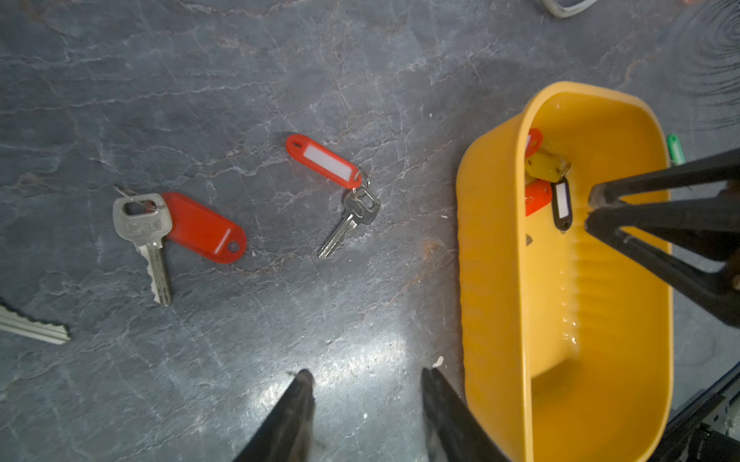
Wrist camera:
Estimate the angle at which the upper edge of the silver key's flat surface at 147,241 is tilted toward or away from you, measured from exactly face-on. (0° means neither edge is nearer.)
toward by 8 deg
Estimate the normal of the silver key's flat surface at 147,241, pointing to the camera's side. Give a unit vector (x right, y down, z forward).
(0.25, 0.09, -0.96)
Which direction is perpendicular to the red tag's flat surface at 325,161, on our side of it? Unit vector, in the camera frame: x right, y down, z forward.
(0.48, -0.55, -0.68)
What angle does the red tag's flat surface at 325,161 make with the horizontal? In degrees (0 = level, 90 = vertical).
36 deg
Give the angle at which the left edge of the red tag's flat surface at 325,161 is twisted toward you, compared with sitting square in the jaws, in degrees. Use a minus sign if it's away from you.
29
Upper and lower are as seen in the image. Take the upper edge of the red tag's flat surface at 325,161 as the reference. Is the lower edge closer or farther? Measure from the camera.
closer
